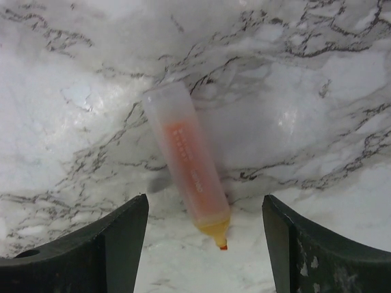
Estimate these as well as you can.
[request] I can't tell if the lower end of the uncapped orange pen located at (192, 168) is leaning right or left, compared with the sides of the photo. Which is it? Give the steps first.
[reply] Ends: lower (227, 249); upper (158, 87)
Result: Right.
